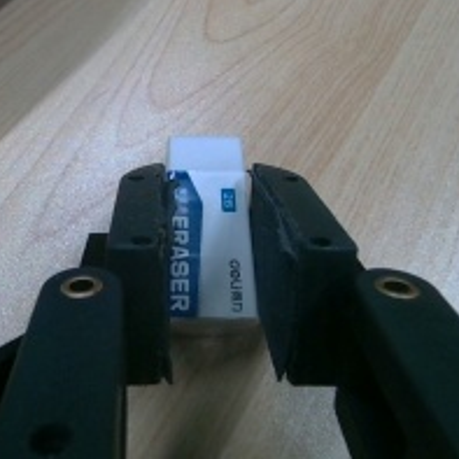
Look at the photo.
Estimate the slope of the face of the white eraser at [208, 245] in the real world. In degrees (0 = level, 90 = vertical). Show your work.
Normal (right, down, forward): [0.17, -0.34, -0.93]
Up: [0.12, -0.44, -0.89]
Result: 7 degrees
